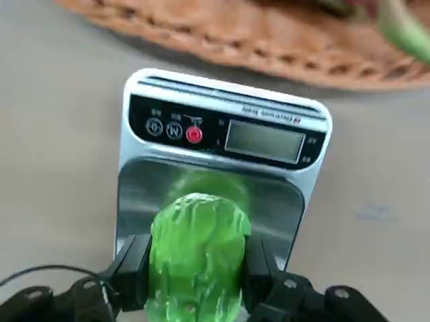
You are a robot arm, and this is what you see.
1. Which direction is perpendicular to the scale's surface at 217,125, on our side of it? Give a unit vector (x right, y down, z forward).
[-0.05, 0.22, -0.97]
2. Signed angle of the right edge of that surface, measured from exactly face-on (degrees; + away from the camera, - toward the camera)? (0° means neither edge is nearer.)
-2
